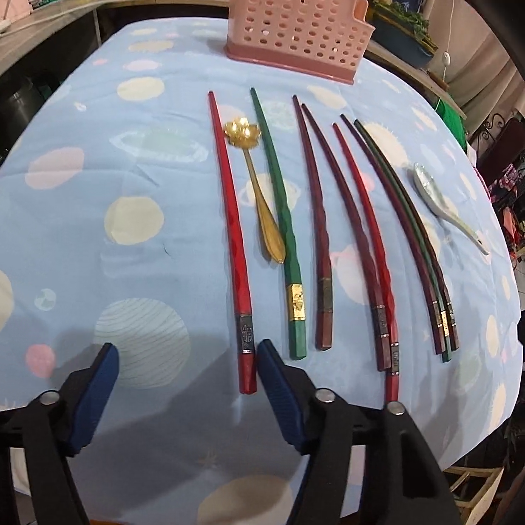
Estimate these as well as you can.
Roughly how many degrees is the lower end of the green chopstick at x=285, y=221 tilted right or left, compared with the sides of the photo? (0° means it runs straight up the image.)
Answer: 10° right
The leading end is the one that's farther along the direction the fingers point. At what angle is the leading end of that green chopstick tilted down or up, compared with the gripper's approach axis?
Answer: 54° up
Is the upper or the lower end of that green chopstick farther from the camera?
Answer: upper
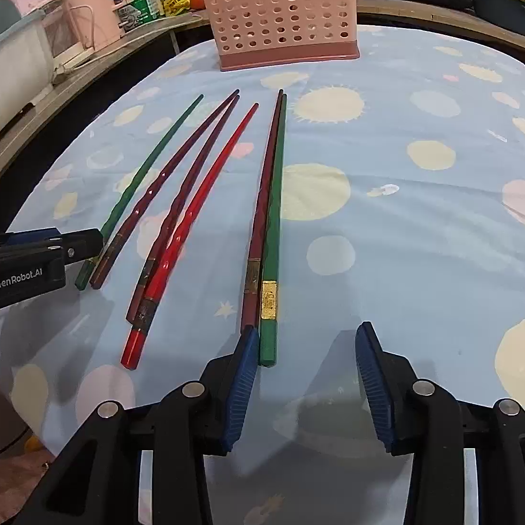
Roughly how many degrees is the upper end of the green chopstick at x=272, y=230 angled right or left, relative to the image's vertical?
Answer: 4° right
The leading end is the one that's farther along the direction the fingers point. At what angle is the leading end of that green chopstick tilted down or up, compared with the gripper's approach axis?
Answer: 42° up
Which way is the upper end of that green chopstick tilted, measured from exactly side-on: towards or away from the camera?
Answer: away
